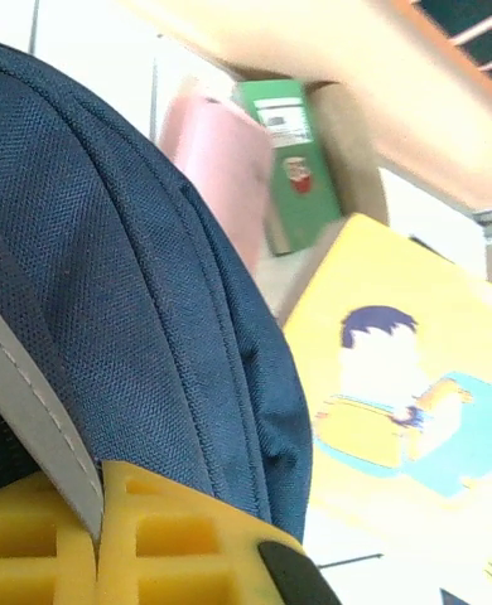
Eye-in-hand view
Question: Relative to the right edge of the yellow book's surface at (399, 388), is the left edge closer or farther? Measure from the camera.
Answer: Closer.

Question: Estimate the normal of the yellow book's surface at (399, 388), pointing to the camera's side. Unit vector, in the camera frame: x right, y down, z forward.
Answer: x=0.22, y=0.03, z=-0.98

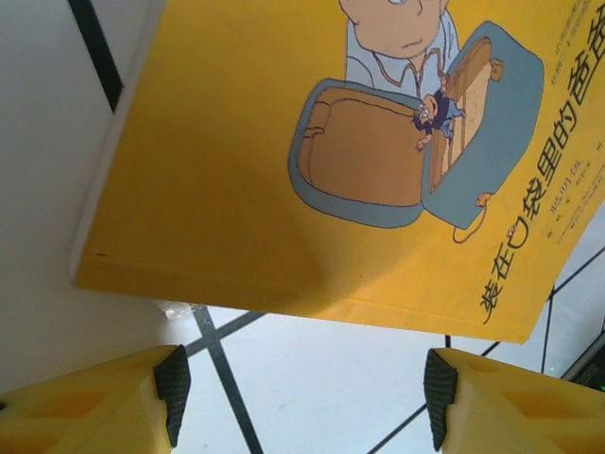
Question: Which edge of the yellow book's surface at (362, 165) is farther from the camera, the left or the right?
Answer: The right edge.

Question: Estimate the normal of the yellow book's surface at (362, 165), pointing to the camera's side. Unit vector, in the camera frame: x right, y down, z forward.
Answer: x=0.50, y=0.31, z=-0.81

